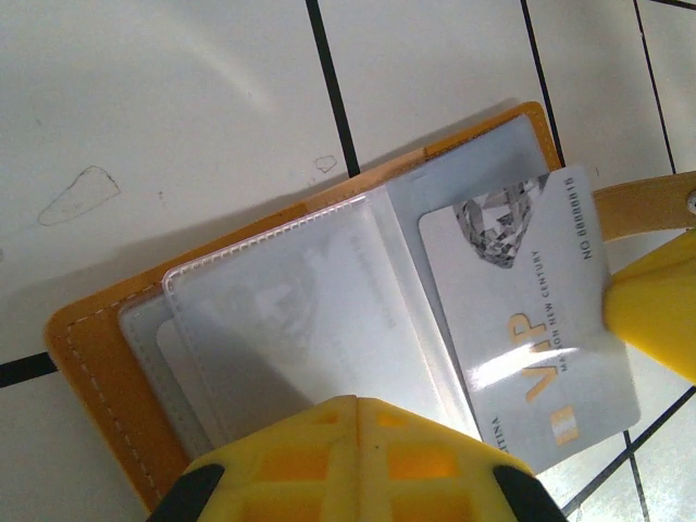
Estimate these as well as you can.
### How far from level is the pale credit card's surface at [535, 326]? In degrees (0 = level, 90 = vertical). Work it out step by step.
Normal (right, down, forward): (0.24, 0.05, -0.97)
Up: (0.52, -0.11, -0.85)
Result: 20°.

